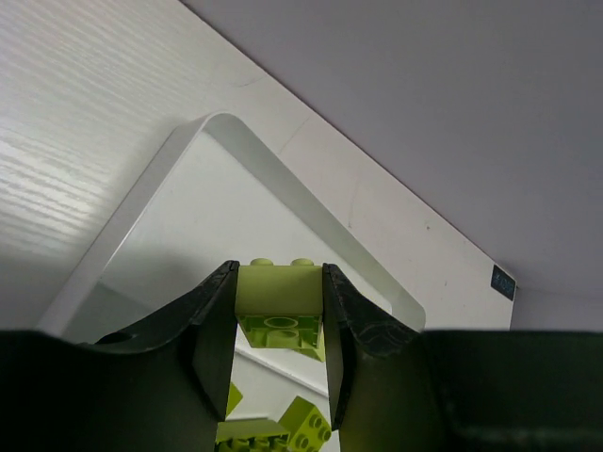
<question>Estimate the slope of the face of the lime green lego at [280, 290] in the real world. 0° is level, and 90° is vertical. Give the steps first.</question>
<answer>Normal (right, down, forward): x=0.04, y=-0.46, z=-0.89
Up: x=0.69, y=0.03, z=-0.73
Result: 49°</answer>
